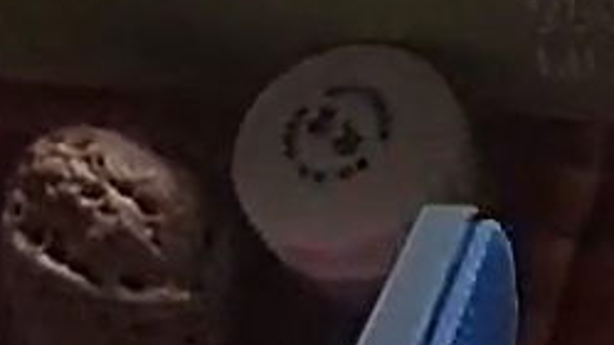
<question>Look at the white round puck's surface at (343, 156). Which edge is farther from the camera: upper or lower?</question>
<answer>Upper</answer>
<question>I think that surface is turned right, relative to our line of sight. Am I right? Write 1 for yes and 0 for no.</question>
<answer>0</answer>
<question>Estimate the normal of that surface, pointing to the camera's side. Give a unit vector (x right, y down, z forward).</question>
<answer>x=-0.34, y=-0.50, z=-0.79</answer>
